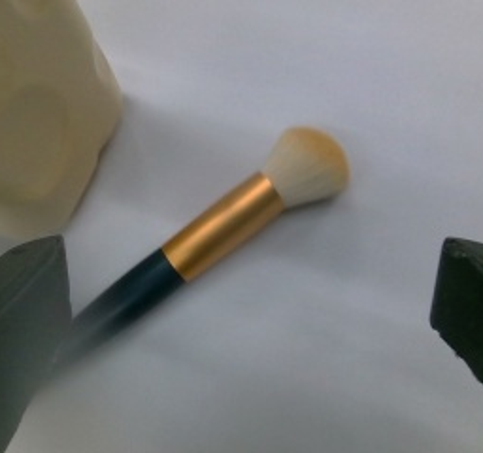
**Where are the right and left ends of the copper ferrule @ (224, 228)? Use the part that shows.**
(275, 189) and (174, 267)

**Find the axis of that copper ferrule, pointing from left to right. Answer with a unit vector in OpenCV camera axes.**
x=0.79, y=-0.61, z=0.02

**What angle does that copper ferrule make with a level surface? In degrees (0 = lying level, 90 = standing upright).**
6 degrees

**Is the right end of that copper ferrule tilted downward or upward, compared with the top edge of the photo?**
up

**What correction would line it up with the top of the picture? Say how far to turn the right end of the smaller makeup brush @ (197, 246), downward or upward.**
turn it 37 degrees down

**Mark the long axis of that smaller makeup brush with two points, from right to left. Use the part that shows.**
(336, 142) and (51, 355)

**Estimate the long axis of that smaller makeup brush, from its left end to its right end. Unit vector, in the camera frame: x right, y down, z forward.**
x=0.80, y=-0.60, z=0.04

